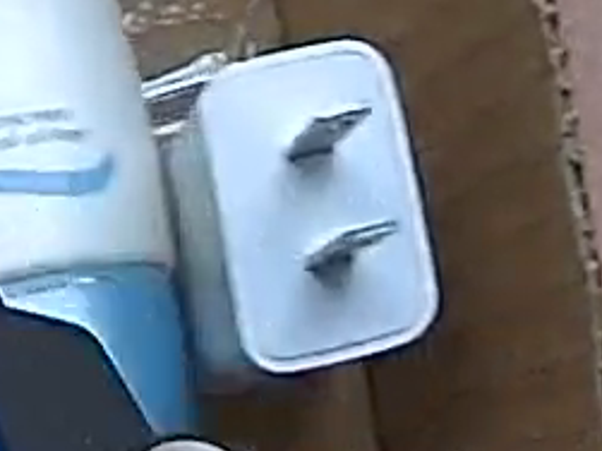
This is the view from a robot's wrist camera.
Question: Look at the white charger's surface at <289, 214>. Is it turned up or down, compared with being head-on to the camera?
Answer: Up.

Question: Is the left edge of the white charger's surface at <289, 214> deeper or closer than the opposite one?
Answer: Closer.

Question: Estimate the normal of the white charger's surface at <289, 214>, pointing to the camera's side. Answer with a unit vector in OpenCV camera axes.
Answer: [0.18, -0.19, -0.97]

